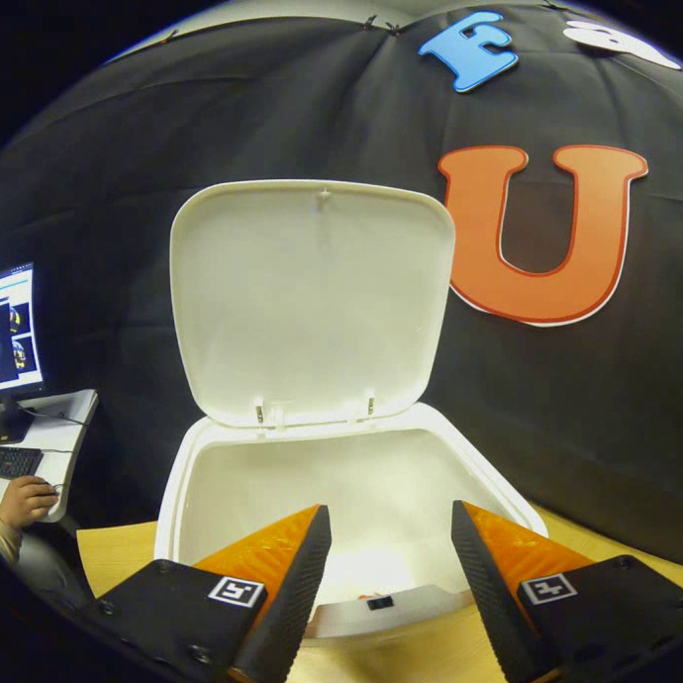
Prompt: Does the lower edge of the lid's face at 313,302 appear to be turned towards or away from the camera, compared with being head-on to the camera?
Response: away from the camera

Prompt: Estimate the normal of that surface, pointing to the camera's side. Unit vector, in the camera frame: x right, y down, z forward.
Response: [0.20, 0.38, -0.90]

